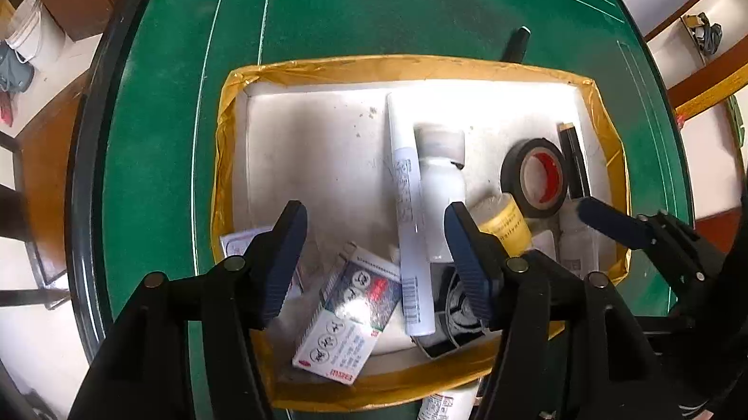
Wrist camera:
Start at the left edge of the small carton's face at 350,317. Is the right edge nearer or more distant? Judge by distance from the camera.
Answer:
more distant
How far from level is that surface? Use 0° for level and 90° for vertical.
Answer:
2 deg
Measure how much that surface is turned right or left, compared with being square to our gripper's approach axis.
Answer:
right by 15 deg
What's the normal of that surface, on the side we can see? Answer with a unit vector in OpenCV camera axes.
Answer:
x=0.23, y=-0.04, z=-0.97
